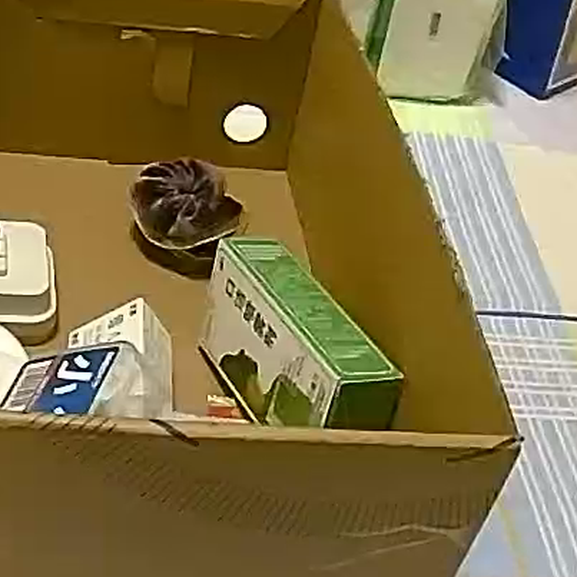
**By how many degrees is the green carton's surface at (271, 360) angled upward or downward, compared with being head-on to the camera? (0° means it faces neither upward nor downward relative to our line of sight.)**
downward by 4°

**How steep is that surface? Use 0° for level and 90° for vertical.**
81°

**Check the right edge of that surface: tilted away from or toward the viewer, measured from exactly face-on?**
toward the viewer

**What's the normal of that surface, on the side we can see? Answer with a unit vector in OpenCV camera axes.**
x=-0.86, y=0.00, z=-0.51

